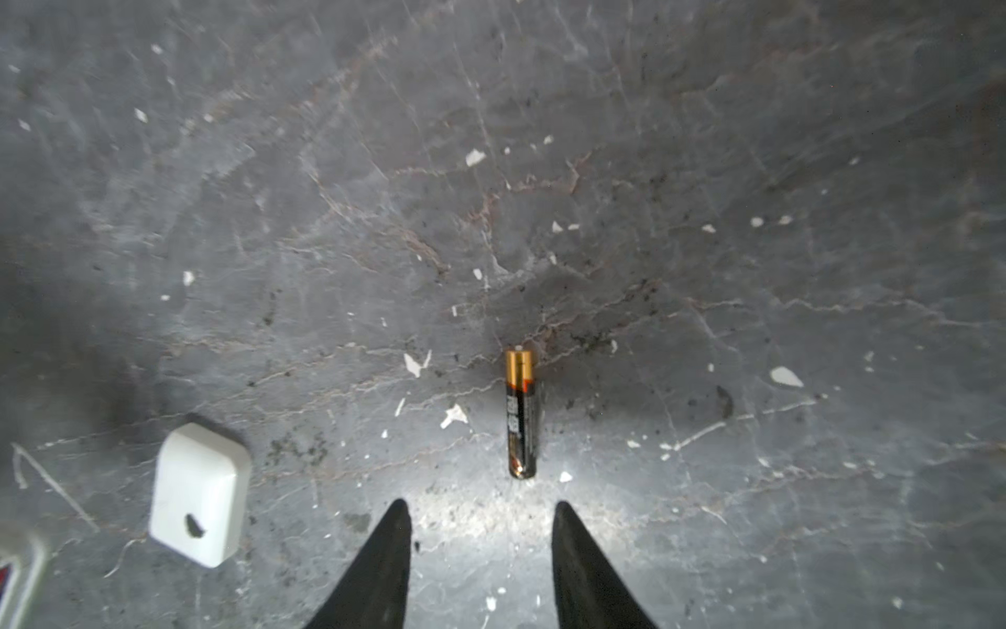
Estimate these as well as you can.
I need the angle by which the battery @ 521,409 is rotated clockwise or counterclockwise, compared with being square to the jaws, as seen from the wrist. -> Counterclockwise by 3°.
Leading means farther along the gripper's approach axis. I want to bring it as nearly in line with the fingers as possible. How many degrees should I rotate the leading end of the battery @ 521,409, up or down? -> Turn it down by 66°.
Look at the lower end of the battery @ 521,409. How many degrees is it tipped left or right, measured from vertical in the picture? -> Right by 3°.
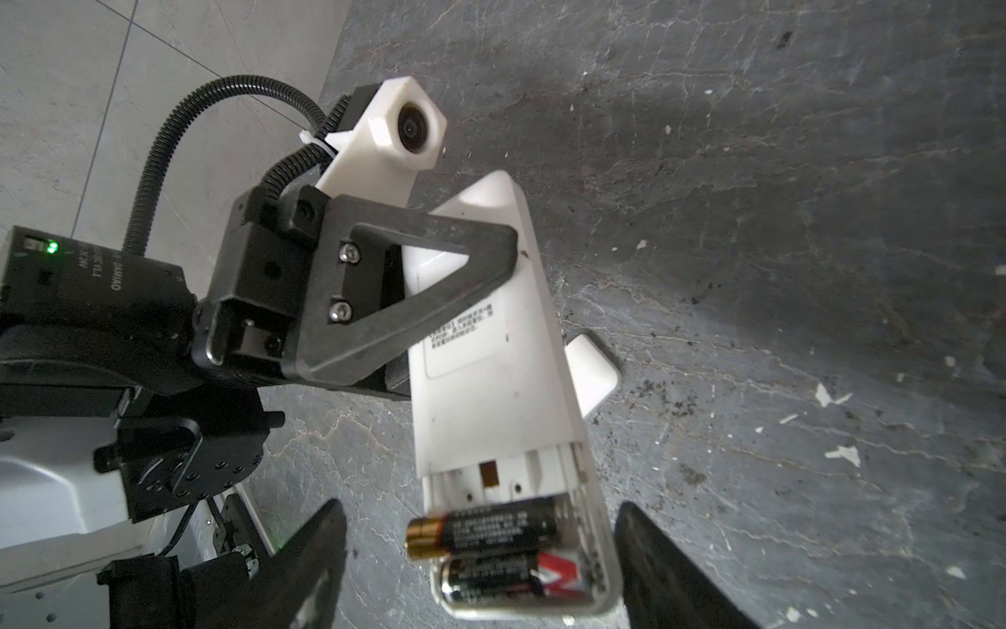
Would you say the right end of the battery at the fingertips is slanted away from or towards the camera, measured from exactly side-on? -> Towards the camera.
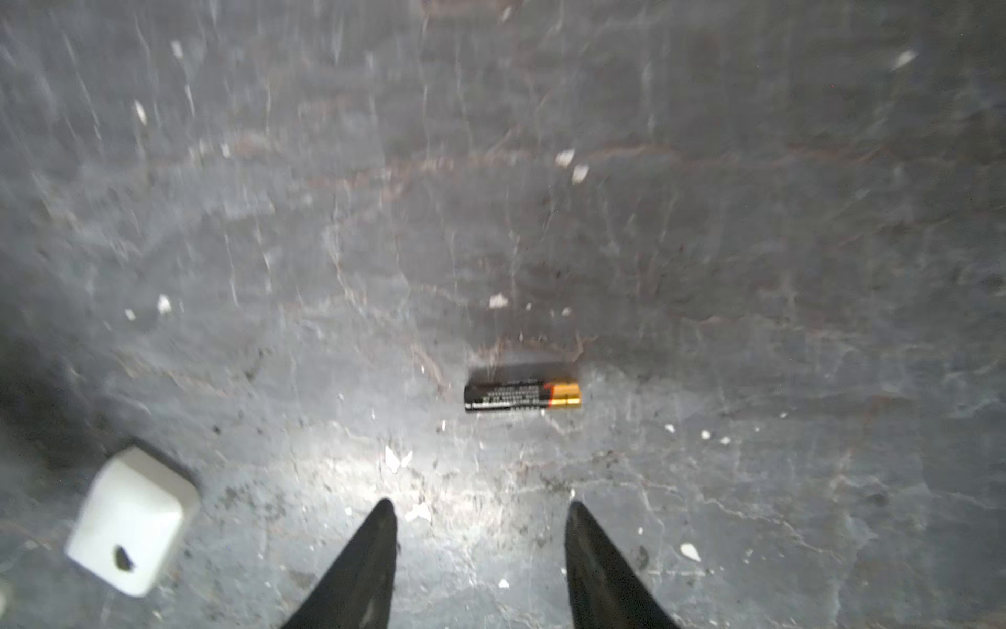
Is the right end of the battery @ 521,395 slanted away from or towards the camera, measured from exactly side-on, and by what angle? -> 0°.
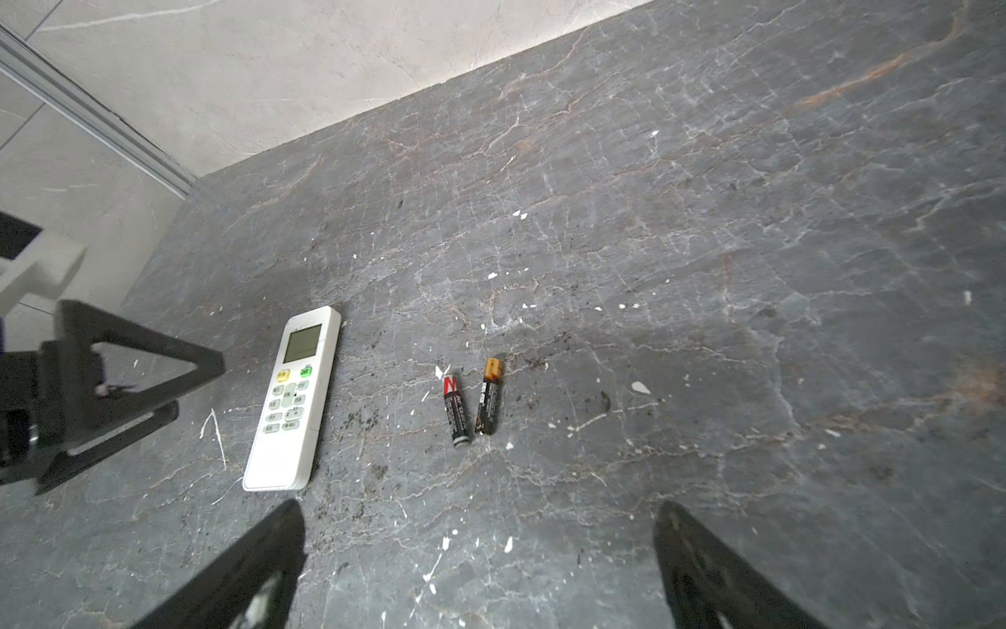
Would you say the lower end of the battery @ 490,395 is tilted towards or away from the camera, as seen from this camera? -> Towards the camera.
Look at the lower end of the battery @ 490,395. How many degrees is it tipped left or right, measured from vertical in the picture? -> Left by 9°.
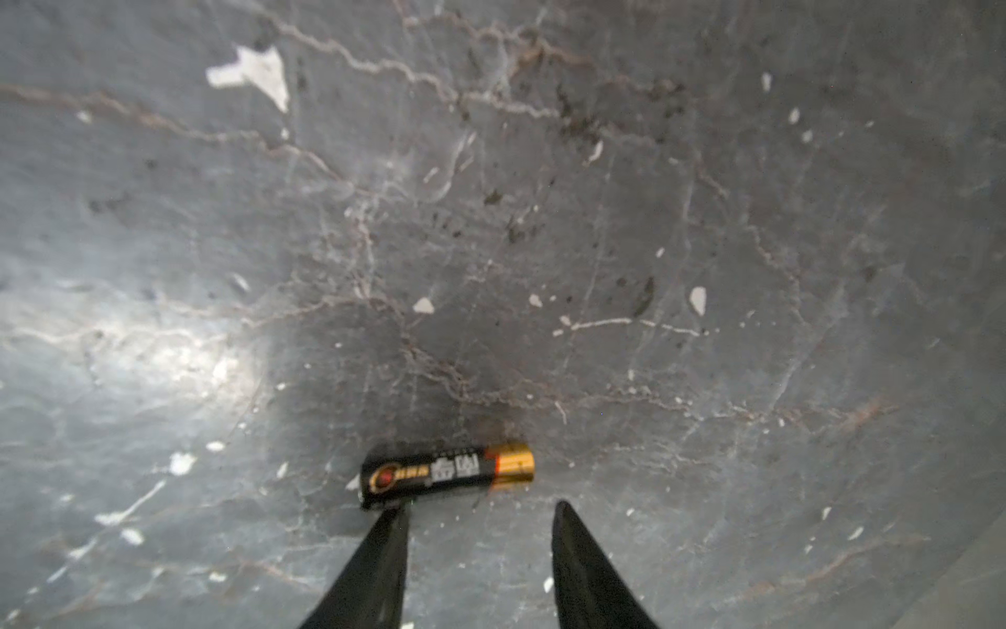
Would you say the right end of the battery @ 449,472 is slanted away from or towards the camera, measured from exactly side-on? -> Away from the camera.
